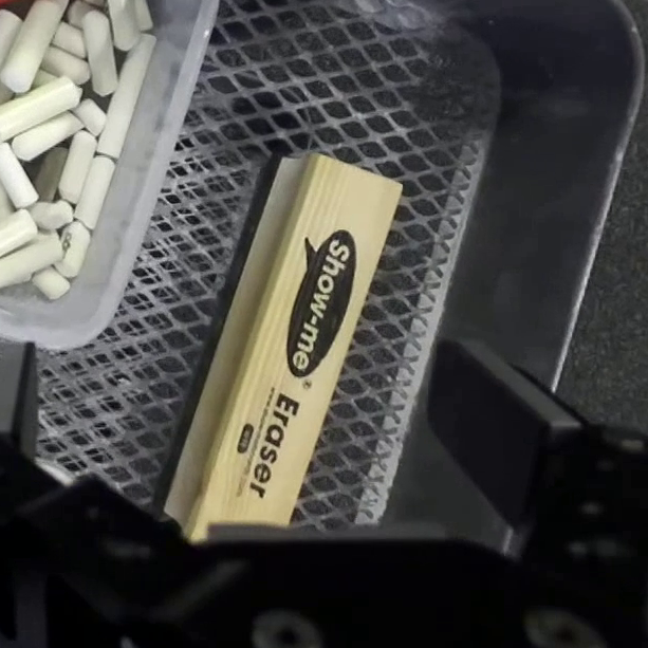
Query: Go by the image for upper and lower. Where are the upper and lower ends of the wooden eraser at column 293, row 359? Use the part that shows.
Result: column 362, row 167 and column 224, row 552
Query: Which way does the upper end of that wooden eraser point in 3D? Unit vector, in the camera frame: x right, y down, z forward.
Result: [0.33, -0.94, 0.01]
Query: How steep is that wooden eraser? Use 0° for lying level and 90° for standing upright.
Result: 1 degree
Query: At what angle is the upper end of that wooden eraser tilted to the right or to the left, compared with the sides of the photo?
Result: 20 degrees right
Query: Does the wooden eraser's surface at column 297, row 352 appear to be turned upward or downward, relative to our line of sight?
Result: down
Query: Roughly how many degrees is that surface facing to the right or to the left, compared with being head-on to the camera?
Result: 26 degrees right
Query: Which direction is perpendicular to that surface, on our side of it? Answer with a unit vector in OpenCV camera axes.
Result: [0.46, 0.15, -0.87]
